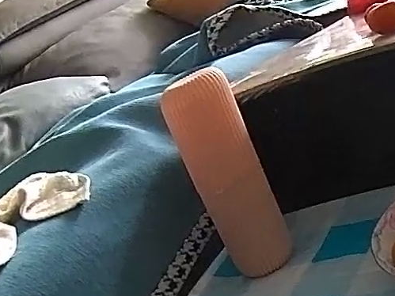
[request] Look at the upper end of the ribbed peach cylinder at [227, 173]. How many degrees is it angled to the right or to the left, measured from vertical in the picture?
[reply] Left by 22°.
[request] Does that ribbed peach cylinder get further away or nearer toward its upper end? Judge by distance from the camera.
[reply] Nearer.
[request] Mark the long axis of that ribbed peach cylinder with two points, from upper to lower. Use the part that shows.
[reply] [189, 74] and [270, 272]
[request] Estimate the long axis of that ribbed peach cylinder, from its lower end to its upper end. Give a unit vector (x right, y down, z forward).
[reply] (-0.40, -0.89, -0.22)
